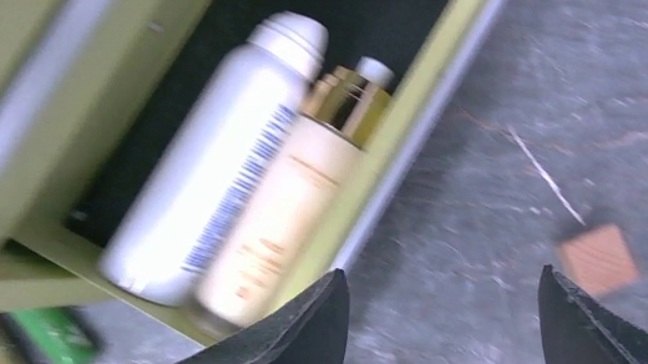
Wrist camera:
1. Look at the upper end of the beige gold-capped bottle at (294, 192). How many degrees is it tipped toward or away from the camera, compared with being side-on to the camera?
0°
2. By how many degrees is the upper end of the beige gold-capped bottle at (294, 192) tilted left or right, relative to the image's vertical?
right by 31°
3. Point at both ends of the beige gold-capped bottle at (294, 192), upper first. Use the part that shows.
(374, 58) and (211, 333)
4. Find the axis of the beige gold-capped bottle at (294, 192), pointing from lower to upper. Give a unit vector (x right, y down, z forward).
[0.50, -0.86, 0.04]
